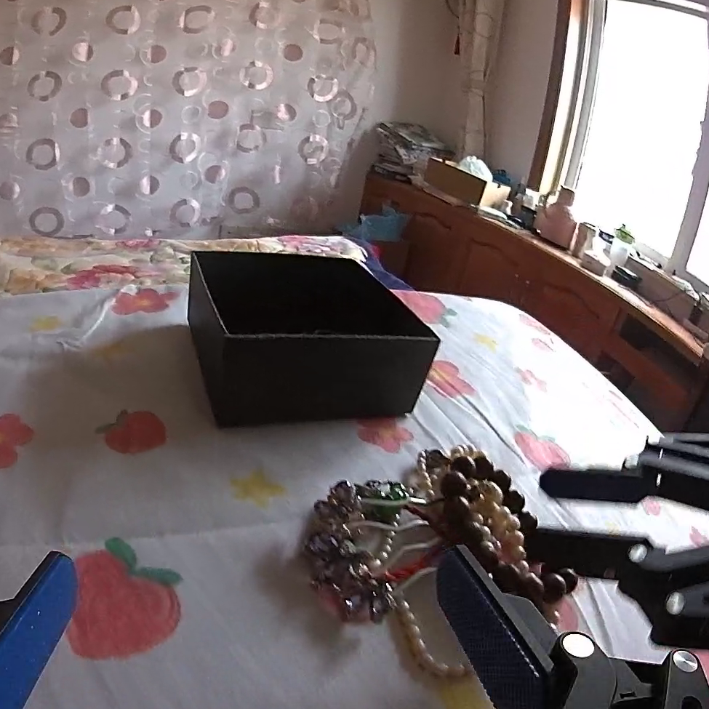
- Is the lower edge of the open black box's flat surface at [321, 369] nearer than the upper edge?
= no
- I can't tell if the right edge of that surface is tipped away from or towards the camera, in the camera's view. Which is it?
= away
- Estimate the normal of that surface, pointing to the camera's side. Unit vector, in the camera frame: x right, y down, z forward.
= [0.40, 0.54, -0.74]
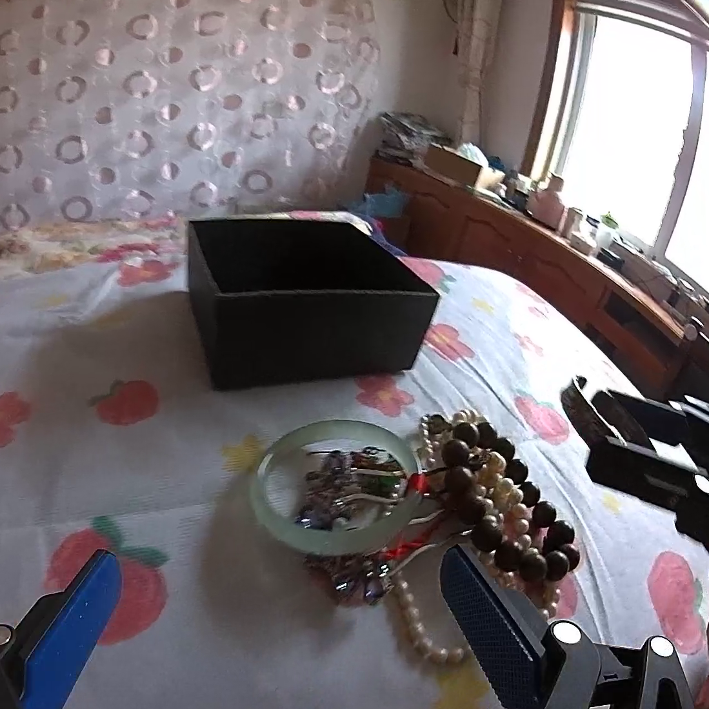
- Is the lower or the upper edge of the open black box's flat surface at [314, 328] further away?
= lower
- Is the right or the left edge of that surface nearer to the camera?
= left
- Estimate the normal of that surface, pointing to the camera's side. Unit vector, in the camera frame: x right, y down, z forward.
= [0.40, 0.60, -0.70]
